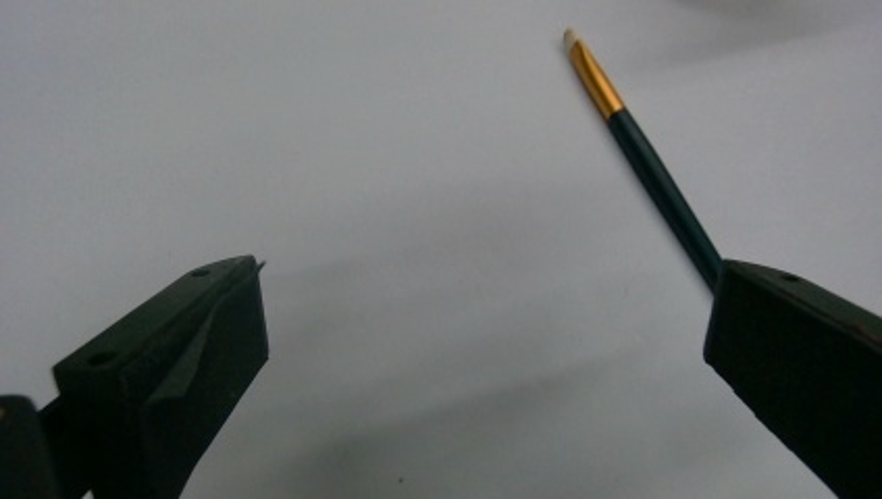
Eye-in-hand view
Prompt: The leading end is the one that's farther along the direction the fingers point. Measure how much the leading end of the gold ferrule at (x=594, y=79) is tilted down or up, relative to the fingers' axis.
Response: 49 degrees up.

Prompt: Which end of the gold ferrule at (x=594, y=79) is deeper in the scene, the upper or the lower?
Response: The upper end.

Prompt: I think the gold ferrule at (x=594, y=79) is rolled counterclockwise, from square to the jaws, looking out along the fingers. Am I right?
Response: Yes.

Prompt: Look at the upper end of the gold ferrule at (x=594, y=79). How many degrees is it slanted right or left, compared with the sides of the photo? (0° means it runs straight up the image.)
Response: 32 degrees left.

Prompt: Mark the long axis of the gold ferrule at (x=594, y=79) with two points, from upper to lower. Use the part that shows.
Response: (x=572, y=44) and (x=615, y=114)

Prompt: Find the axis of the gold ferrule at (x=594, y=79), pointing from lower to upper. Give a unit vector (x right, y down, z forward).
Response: [-0.31, -0.87, 0.38]

